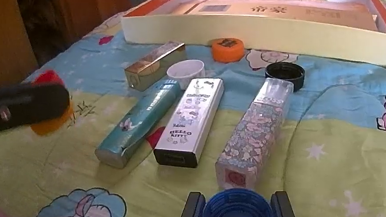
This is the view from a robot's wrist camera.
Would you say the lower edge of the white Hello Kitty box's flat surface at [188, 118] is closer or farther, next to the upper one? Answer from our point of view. closer
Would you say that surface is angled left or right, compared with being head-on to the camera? left
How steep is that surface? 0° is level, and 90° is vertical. 1 degree
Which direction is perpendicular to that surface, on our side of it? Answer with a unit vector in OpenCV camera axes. [-0.16, -0.80, -0.58]
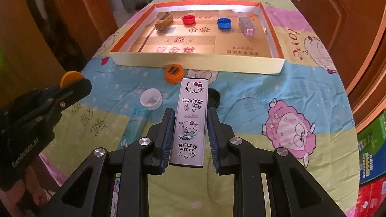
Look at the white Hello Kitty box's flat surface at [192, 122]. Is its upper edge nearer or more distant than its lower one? more distant
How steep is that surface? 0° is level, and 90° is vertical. 8 degrees
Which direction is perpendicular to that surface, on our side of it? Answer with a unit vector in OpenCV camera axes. [-0.01, -0.41, -0.91]
